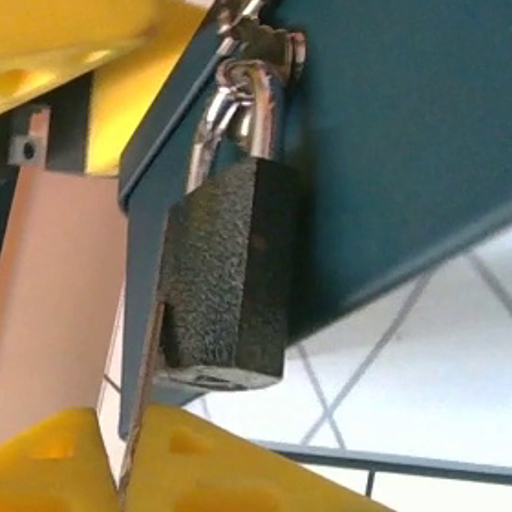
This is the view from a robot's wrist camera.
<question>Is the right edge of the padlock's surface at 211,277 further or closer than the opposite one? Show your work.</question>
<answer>Normal (right, down, forward): (-0.78, -0.18, -0.60)
Result: Closer.</answer>
